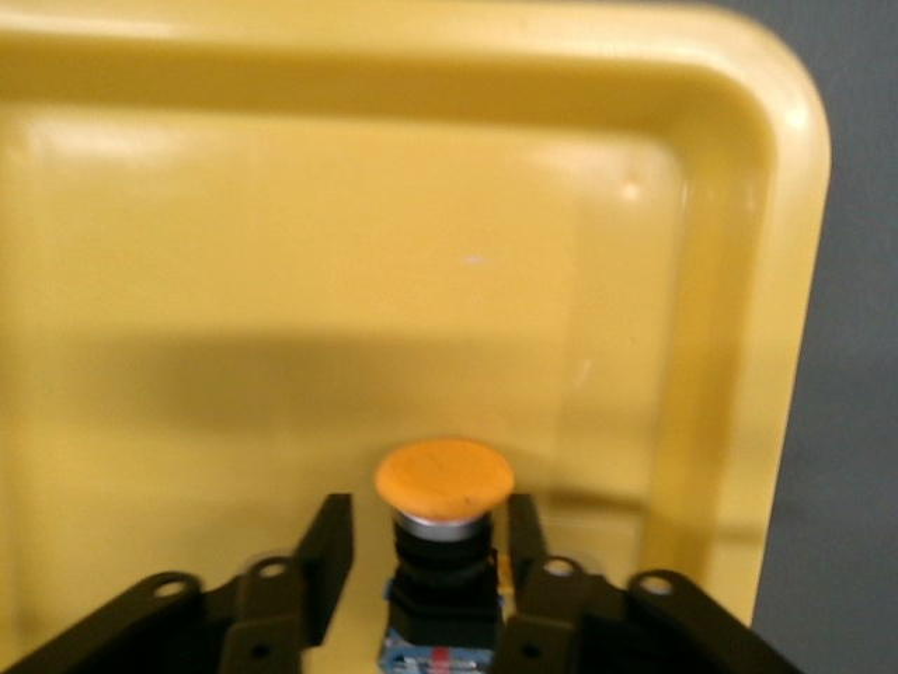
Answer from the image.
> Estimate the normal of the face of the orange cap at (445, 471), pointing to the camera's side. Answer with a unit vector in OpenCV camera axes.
[0.00, -0.89, -0.45]
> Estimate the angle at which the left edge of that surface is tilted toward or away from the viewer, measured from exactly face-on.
1 deg away from the viewer
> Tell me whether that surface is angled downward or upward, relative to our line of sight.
upward
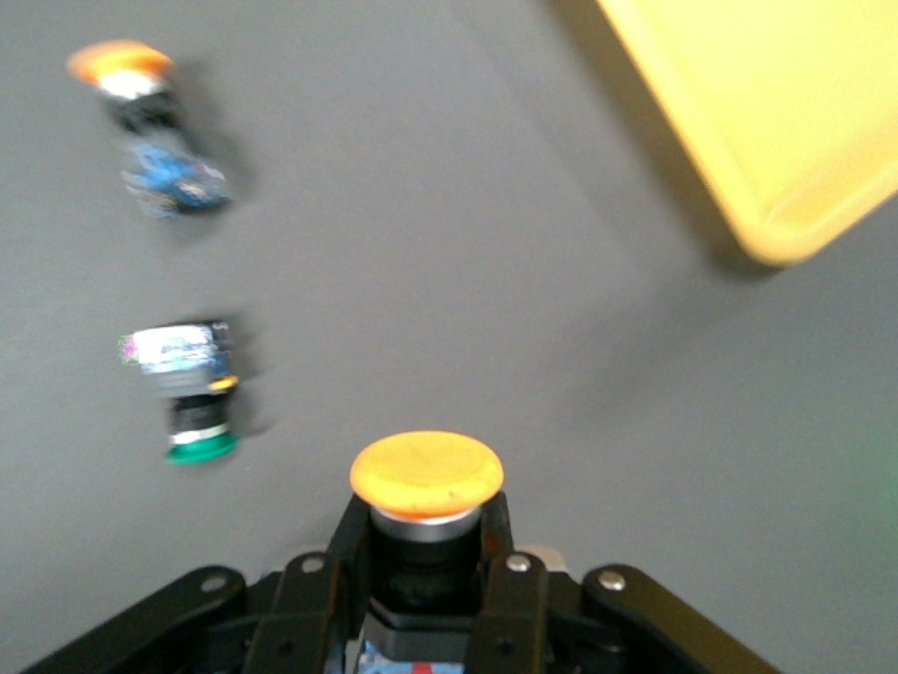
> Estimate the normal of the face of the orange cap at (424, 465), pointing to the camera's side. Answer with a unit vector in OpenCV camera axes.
[0.00, -0.95, -0.32]
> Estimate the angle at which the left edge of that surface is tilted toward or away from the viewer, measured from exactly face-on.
2 deg away from the viewer
